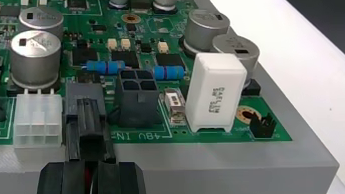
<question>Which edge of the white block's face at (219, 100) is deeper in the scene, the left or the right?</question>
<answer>Right</answer>
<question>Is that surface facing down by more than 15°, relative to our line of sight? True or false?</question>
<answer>True</answer>
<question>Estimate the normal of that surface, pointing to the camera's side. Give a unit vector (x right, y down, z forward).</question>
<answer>(0.19, 0.57, -0.80)</answer>
